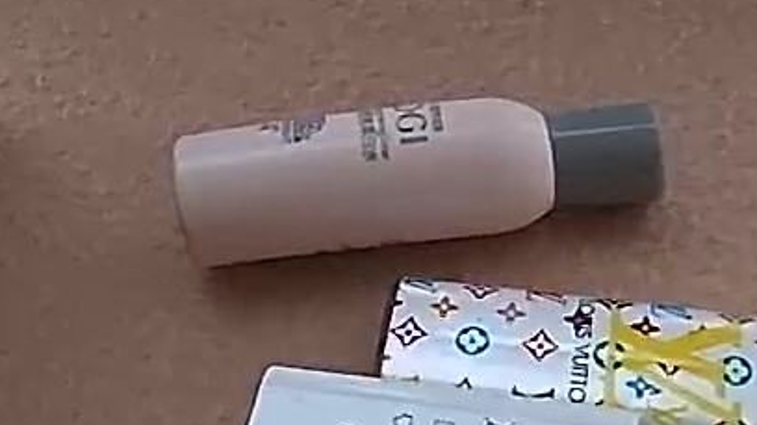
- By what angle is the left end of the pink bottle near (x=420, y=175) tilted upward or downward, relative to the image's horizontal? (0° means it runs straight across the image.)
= down by 8 deg
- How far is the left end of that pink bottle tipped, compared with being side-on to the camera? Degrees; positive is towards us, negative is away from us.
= 5
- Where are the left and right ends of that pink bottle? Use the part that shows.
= (x=177, y=213) and (x=663, y=146)
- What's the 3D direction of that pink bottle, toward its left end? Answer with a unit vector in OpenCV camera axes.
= [-0.99, 0.15, -0.04]
